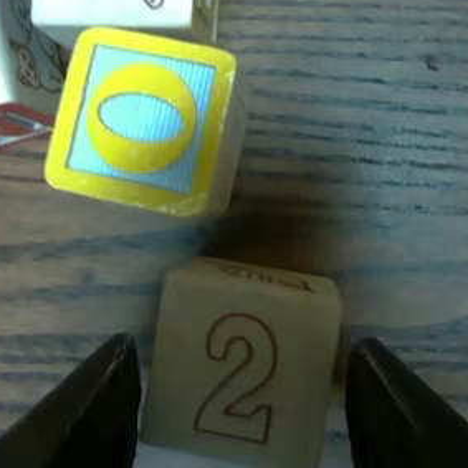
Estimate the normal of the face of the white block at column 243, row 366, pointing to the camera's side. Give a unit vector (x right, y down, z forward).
[-0.08, -0.03, -1.00]

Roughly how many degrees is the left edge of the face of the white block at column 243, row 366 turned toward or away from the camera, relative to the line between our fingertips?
4 degrees away from the camera

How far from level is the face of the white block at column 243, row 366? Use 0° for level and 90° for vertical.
5 degrees

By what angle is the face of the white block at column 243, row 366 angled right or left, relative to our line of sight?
4 degrees left

